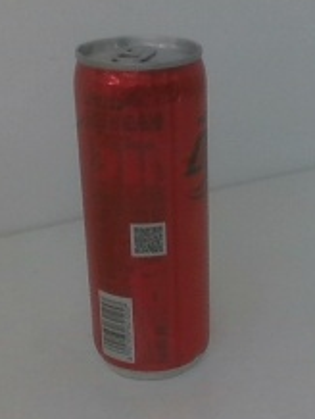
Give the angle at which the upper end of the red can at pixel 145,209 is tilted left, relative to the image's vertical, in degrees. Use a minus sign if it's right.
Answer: 1
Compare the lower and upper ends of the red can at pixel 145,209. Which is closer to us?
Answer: upper
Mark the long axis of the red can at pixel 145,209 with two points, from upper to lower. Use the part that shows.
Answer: 141,37 and 149,377
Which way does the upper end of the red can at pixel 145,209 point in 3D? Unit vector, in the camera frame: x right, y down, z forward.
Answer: (-0.02, -0.92, -0.40)
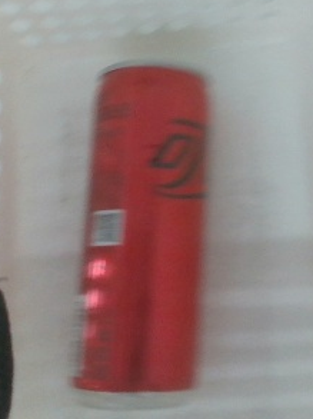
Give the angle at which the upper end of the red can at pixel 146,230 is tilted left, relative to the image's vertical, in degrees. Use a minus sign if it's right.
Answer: -5
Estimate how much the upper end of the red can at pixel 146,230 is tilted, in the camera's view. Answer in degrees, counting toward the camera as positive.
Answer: -5
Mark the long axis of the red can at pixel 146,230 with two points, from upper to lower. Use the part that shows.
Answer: 160,66 and 131,405
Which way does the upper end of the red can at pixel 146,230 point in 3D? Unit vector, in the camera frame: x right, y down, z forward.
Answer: (0.08, -0.99, 0.12)
